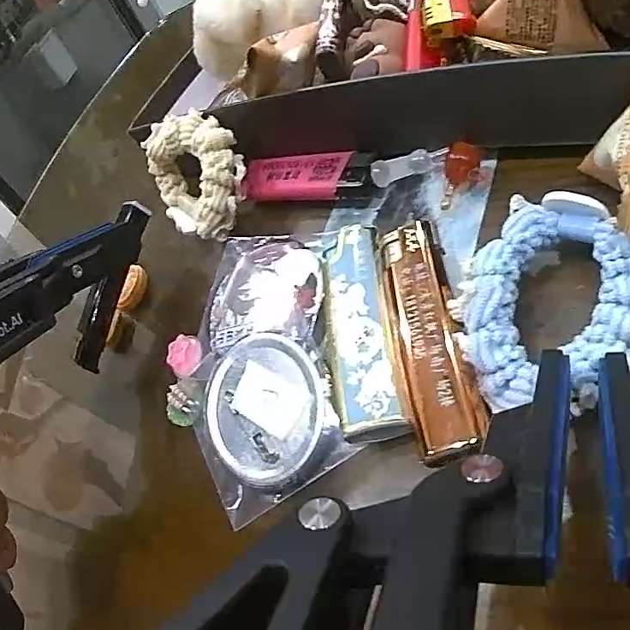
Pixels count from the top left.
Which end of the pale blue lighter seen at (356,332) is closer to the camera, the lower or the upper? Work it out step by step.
Ends: upper (346,224); lower (373,439)
Axis, lower to upper (right, down, forward): [-0.04, -0.83, 0.56]
Result: lower
